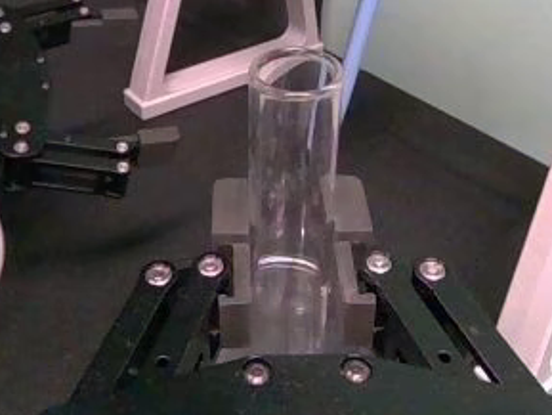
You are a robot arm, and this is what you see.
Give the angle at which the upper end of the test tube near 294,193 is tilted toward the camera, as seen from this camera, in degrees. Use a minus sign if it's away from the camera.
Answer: 30
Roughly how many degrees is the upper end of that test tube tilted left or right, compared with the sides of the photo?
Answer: 3 degrees left.
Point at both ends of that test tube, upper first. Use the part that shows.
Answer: 286,48 and 302,352
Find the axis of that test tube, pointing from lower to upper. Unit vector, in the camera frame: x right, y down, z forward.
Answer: x=-0.05, y=-0.86, z=-0.50
